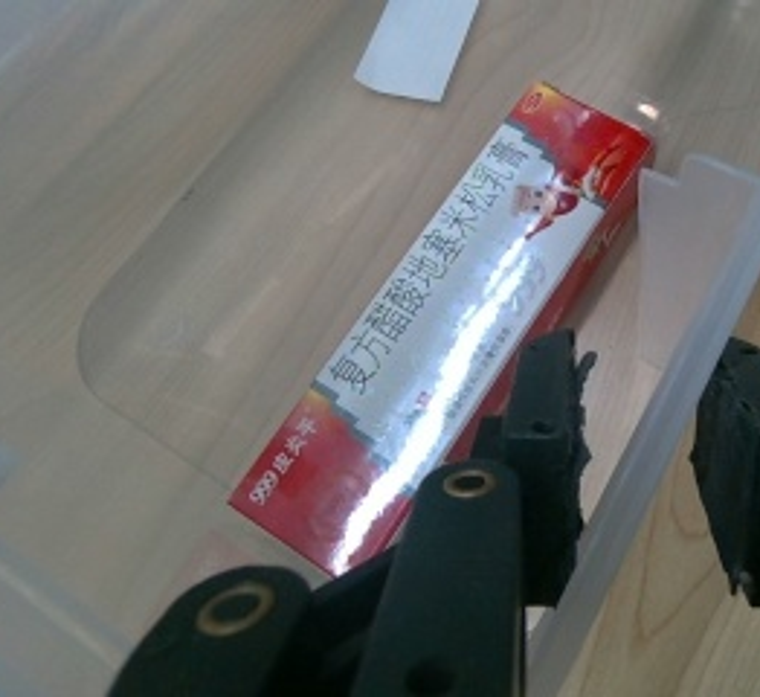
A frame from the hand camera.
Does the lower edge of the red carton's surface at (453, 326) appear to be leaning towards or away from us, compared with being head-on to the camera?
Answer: Towards.
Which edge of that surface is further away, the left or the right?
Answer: Left.
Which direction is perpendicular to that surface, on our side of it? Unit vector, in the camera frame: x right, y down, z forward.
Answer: x=-0.28, y=-0.27, z=-0.92
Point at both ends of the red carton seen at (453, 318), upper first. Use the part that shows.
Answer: (614, 108) and (284, 543)
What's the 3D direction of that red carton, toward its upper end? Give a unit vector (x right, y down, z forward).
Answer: x=0.60, y=-0.80, z=0.06
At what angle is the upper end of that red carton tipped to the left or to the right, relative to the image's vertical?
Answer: 37° right.
